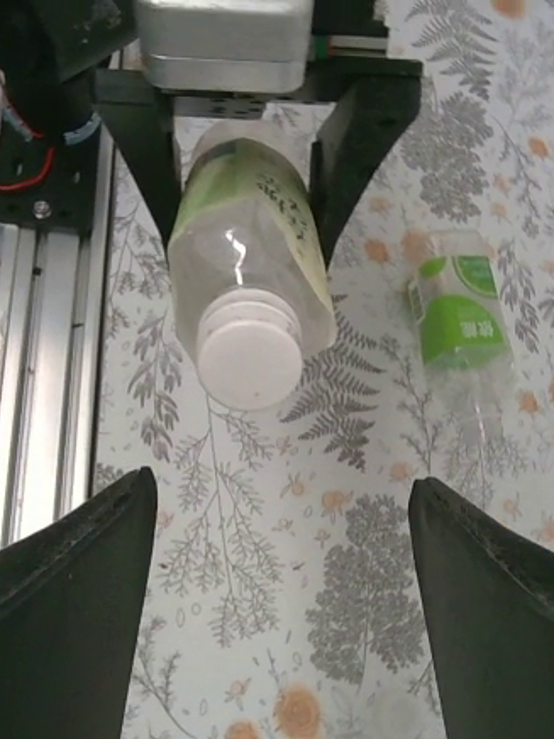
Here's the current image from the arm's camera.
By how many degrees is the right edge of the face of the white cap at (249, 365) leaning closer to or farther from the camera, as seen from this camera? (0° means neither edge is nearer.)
farther by 3 degrees
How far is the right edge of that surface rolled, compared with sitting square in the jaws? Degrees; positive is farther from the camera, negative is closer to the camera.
6
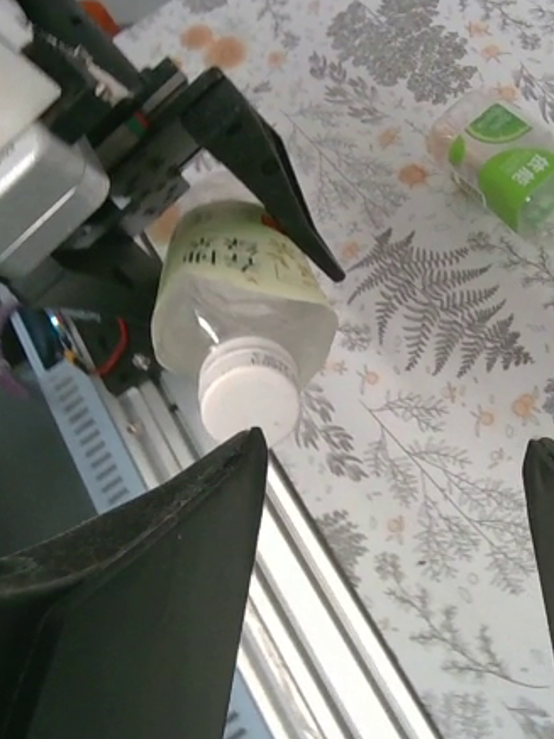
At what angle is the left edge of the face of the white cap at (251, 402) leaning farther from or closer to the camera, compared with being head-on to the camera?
closer by 1 degree
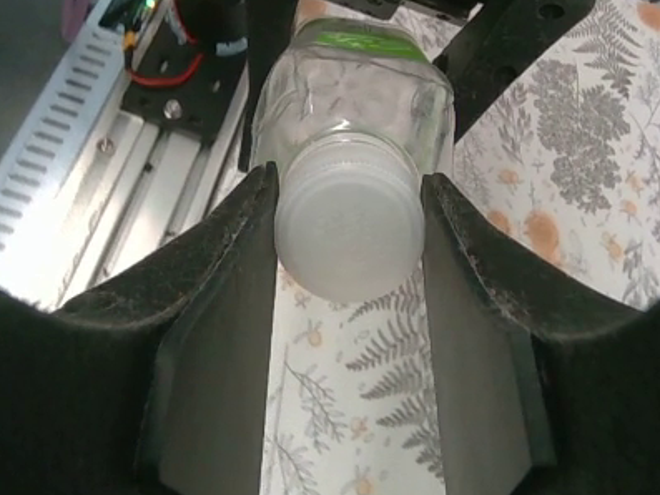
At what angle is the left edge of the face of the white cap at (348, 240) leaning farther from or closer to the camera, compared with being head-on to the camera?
closer by 3 degrees
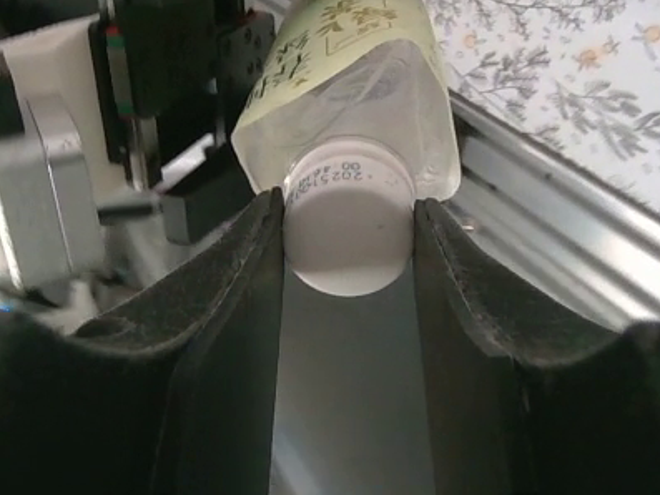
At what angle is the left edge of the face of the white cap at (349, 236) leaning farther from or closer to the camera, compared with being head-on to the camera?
0 degrees
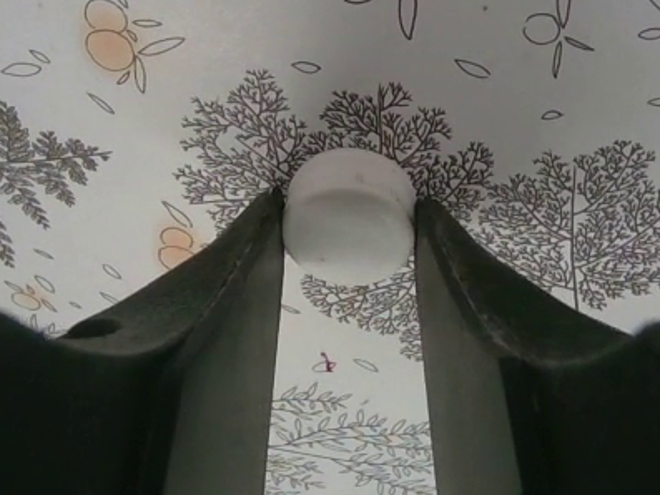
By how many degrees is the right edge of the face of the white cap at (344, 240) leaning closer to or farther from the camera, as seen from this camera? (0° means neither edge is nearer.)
closer by 3 degrees
